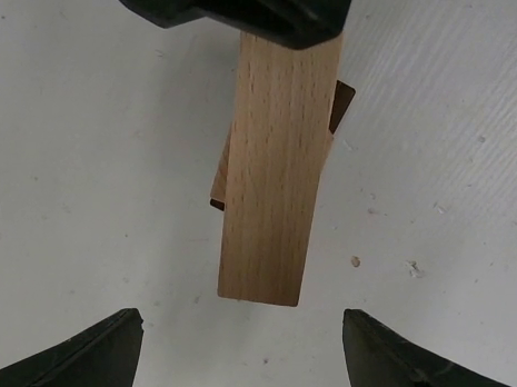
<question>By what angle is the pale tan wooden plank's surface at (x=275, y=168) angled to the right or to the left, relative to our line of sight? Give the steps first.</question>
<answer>Normal (right, down, forward): [-0.07, 0.23, -0.97]
Result: 2 degrees to the left</answer>
